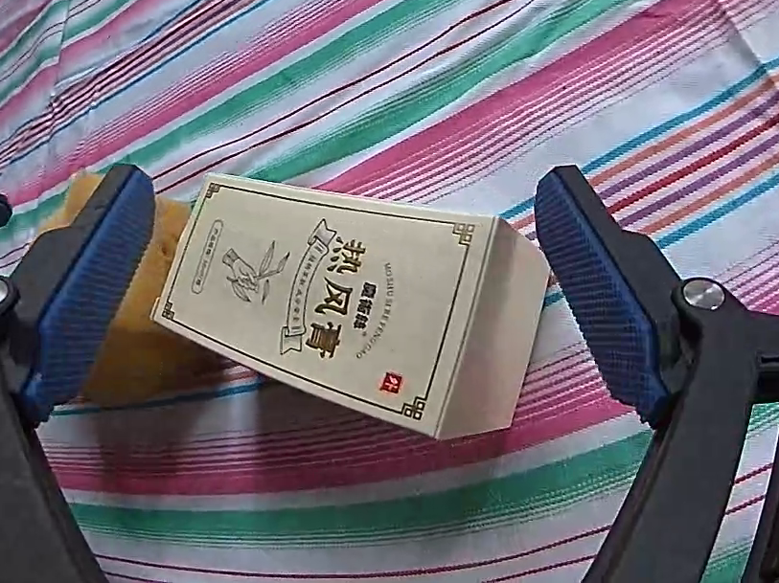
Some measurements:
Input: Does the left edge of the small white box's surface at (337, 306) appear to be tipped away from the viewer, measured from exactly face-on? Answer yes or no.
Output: Yes
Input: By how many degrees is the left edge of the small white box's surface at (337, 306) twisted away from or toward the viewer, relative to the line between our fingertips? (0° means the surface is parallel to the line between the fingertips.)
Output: Away by 32 degrees
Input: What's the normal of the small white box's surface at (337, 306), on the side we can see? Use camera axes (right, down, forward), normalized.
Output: [-0.46, -0.14, -0.87]
